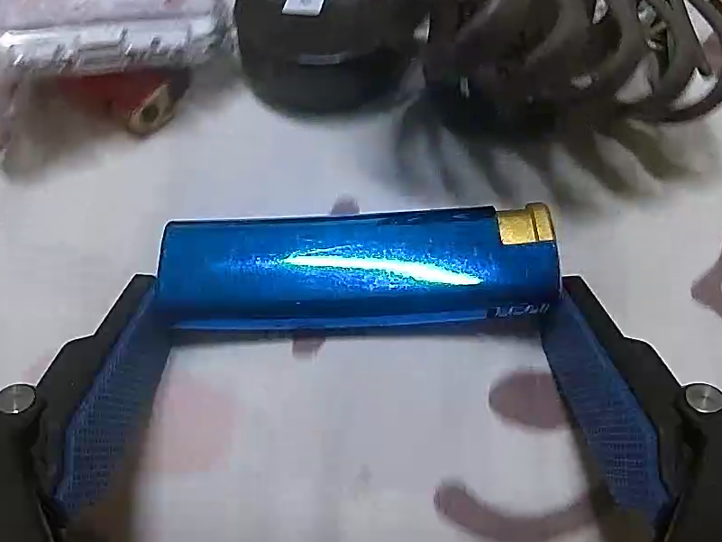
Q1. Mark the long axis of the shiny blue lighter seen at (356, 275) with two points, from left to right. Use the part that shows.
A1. (154, 278) and (558, 259)

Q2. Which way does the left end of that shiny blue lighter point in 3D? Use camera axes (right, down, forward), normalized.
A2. [-1.00, 0.05, 0.03]

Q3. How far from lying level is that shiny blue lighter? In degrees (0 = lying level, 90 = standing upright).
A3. 1°

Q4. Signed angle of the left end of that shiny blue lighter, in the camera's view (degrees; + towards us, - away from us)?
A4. -2

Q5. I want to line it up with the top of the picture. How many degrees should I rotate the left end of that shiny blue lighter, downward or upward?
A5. turn it upward by 3°

